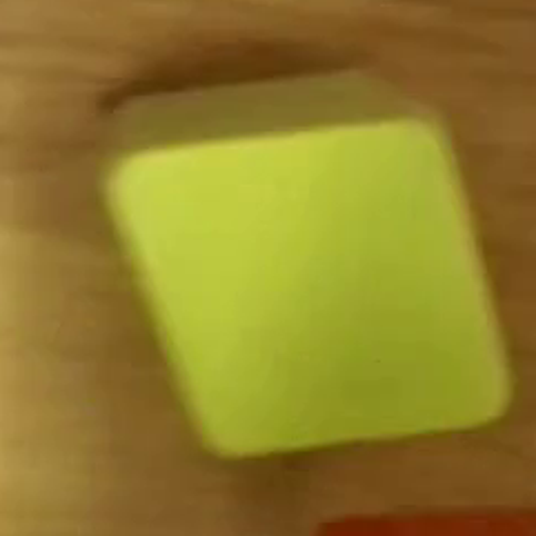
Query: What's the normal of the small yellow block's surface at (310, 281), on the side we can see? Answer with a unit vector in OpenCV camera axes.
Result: x=0.08, y=0.32, z=-0.94
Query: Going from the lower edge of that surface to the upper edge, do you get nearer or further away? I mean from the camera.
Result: Nearer
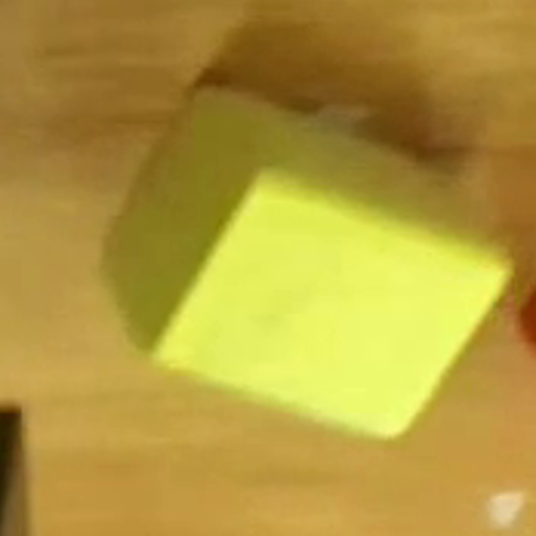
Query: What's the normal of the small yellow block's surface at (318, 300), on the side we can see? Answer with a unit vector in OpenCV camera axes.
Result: x=0.08, y=0.64, z=-0.76
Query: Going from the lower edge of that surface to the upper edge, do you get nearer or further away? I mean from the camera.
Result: Nearer
